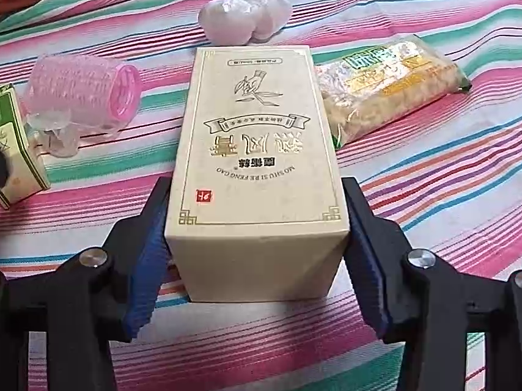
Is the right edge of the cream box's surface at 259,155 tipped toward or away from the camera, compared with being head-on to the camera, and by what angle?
Toward the camera by 1°
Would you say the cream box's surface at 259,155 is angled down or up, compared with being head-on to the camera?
Up
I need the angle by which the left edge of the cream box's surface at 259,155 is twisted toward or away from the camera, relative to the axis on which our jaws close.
Away from the camera by 2°
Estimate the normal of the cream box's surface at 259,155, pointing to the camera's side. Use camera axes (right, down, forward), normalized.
x=-0.01, y=-0.58, z=-0.81
